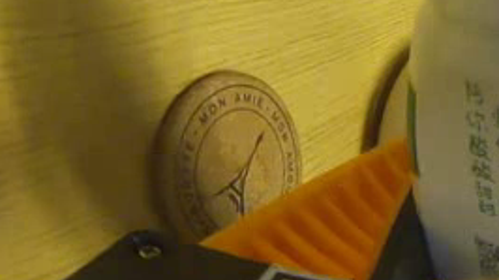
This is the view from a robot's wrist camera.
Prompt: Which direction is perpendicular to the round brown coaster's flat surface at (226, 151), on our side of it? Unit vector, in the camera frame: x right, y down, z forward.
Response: (0.83, 0.07, -0.55)

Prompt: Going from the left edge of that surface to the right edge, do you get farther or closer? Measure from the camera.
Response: Farther.

